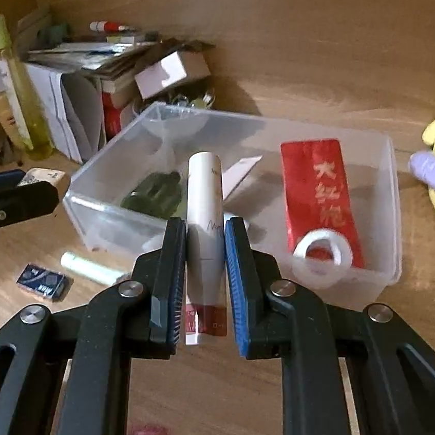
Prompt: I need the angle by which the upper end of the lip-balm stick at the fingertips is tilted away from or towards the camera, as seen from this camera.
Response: 20° away

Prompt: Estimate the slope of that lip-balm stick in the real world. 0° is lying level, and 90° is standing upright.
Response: 19°

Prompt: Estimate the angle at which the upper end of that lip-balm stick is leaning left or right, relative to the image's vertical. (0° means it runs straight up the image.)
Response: 0°

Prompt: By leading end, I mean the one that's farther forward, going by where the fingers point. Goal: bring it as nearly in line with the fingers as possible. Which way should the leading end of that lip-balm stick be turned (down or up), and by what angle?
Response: Turn it 39° down

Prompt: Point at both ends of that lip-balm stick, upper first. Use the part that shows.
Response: (205, 152) and (206, 344)

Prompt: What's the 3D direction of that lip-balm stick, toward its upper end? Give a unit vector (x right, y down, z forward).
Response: x=-0.02, y=-0.91, z=0.41

